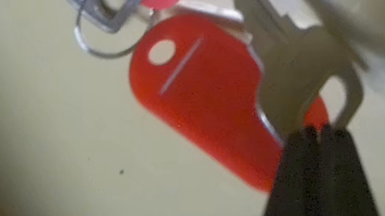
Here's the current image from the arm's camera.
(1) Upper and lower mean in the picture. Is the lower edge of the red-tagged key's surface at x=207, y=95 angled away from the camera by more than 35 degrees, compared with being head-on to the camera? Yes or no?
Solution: no
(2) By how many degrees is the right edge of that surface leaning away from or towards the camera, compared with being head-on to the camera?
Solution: 24 degrees towards the camera
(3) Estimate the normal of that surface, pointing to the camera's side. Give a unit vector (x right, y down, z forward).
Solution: (-0.40, 0.33, -0.85)
